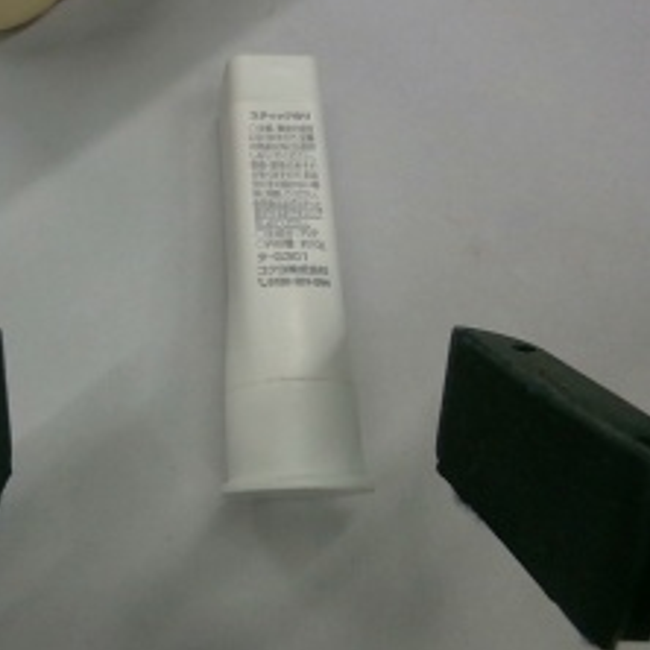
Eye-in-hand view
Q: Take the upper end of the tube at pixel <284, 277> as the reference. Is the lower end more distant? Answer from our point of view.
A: No
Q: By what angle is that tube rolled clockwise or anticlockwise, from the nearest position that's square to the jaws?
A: 0°
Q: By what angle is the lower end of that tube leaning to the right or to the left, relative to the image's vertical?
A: To the right by 4°
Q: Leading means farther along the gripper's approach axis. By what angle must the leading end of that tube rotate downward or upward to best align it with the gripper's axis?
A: Turn it downward by 53°
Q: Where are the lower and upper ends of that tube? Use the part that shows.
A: <298, 492> and <268, 53>
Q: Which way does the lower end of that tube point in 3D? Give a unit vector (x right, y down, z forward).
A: x=0.08, y=0.94, z=-0.32
